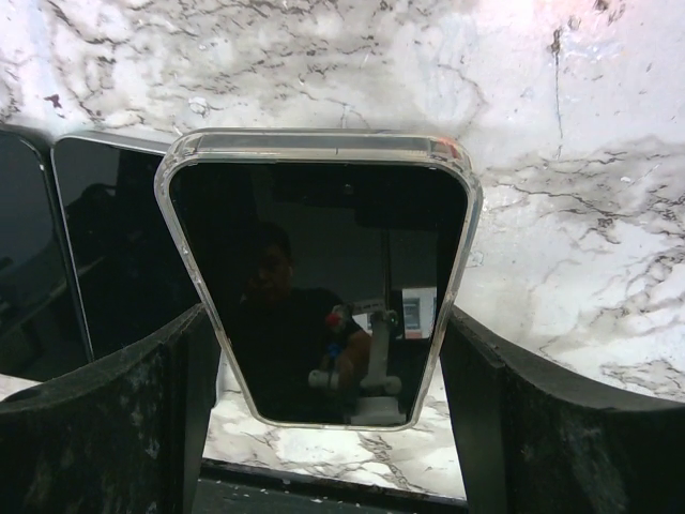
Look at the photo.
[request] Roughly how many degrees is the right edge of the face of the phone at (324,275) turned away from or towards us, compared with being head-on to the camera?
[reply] Towards by 6°.
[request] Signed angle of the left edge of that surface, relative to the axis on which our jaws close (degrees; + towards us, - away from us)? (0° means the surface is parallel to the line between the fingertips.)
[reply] -2
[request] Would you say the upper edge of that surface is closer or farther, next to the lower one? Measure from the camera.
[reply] Closer.
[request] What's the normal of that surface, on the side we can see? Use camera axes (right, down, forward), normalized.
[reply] x=-0.04, y=0.72, z=-0.70
